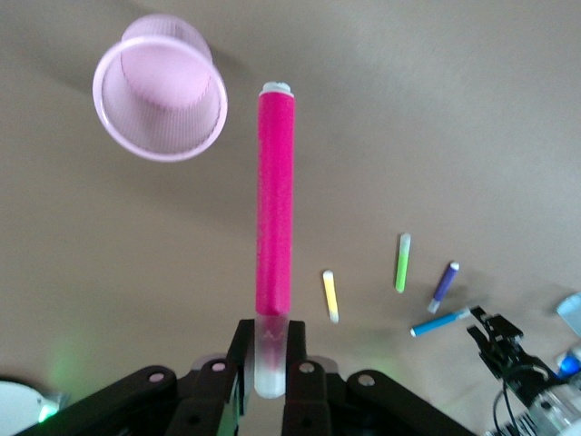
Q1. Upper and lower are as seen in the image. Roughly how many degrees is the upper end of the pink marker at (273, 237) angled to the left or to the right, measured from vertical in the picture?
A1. 1° right

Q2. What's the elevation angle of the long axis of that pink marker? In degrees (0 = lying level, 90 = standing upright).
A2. 27°

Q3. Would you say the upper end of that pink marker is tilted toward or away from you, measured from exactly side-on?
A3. toward

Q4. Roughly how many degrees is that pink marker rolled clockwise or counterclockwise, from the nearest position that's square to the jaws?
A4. 3° CW

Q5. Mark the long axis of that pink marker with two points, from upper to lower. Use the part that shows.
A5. (277, 82) and (270, 397)

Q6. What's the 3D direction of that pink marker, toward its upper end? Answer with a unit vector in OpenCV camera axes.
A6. [0.03, -0.98, -0.17]

